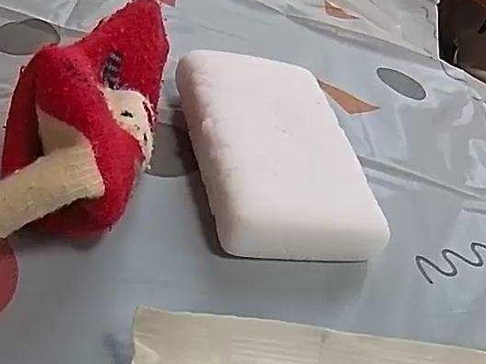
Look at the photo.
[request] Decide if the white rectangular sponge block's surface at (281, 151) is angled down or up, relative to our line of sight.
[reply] up
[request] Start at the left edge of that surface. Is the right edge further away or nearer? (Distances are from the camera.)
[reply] further away
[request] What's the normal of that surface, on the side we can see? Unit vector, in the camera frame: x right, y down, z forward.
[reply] x=0.32, y=-0.68, z=-0.65
